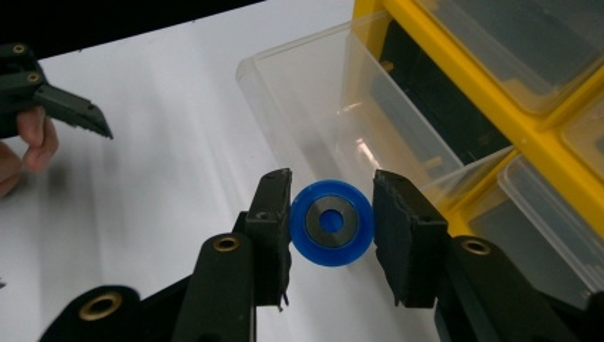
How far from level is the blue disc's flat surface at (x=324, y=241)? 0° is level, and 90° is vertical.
27 degrees.
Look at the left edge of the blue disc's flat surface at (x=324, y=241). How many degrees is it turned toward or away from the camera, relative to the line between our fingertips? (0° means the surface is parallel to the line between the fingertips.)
Away from the camera by 3 degrees.
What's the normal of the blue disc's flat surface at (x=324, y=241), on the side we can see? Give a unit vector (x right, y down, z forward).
[-0.04, -0.05, -1.00]
